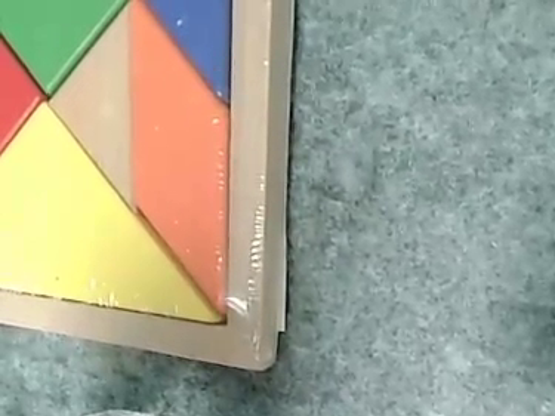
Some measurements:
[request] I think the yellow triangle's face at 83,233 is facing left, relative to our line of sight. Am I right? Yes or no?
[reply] yes
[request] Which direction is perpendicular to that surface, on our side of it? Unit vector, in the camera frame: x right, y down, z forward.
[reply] x=-0.47, y=0.05, z=-0.88
